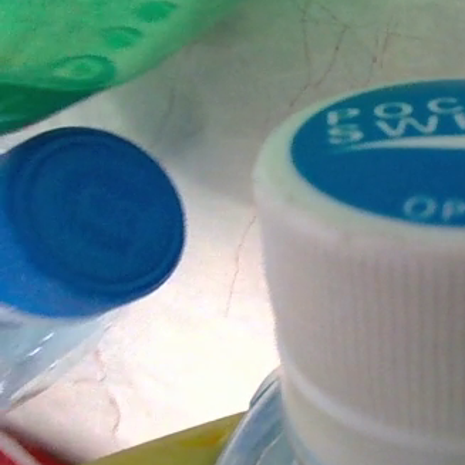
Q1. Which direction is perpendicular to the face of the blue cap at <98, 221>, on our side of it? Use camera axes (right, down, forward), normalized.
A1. [0.53, -0.19, -0.83]

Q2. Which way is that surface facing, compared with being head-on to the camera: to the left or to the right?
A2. right

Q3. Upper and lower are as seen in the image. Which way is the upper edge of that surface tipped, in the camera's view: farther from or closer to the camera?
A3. farther

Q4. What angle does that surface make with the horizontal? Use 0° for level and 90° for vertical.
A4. 82 degrees

